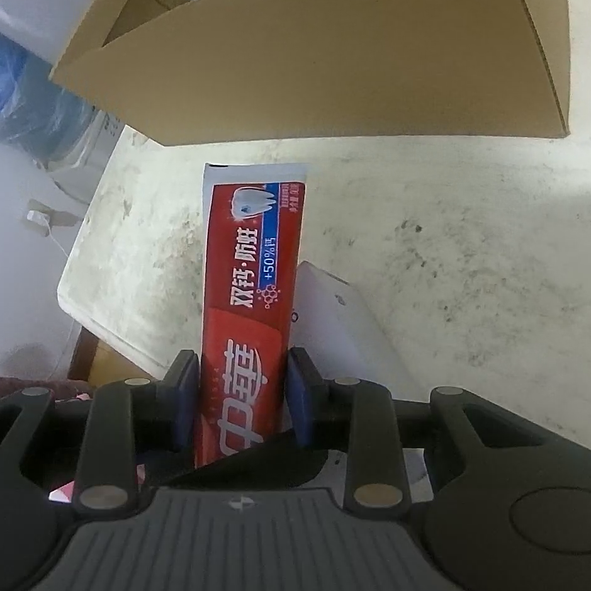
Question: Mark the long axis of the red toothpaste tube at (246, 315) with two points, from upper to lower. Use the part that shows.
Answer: (257, 161) and (234, 469)

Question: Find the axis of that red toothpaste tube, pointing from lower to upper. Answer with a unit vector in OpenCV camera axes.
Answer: (0.08, -0.99, -0.10)

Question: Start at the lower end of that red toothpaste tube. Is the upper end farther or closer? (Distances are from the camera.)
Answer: Closer

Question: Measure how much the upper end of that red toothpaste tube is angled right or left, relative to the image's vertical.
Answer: Right by 4 degrees

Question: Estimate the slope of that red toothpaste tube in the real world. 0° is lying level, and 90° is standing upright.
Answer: 17 degrees

